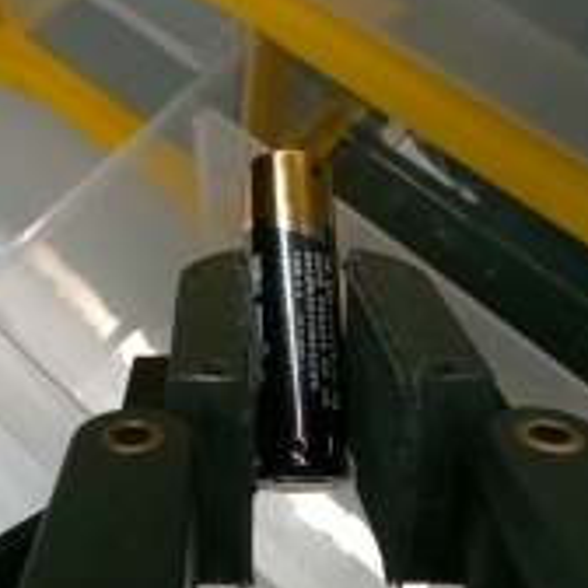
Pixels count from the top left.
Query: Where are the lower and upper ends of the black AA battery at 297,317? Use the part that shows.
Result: 308,488 and 285,151
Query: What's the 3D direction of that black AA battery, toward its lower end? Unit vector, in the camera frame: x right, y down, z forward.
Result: (0.06, 0.94, -0.35)
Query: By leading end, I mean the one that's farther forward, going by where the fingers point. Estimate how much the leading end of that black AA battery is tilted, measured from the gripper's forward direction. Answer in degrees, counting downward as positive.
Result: -50
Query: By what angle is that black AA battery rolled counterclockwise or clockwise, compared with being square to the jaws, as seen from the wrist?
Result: 3 degrees CCW
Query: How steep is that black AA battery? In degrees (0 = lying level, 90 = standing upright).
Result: 5 degrees
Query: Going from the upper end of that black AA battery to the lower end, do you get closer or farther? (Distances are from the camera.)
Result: closer
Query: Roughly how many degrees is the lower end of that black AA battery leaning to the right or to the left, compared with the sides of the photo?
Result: 4 degrees right
